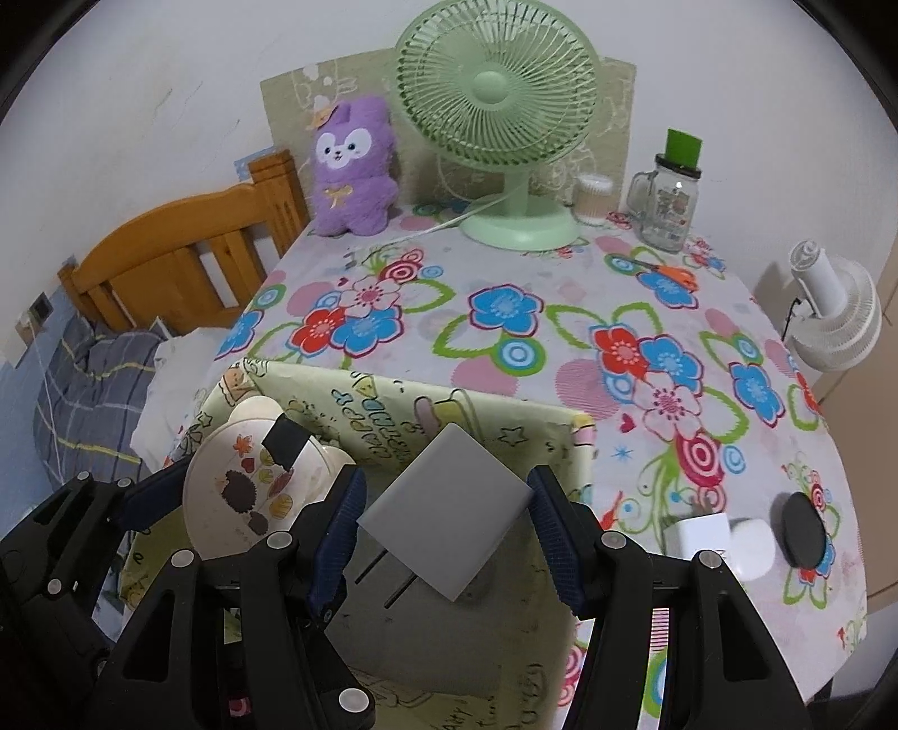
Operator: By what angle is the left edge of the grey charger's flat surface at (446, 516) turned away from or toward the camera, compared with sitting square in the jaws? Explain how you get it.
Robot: Normal (right, down, forward): [0.16, -0.46, -0.87]
Line between the fingertips: [1.00, 0.00, 0.01]
Result: toward by 9°
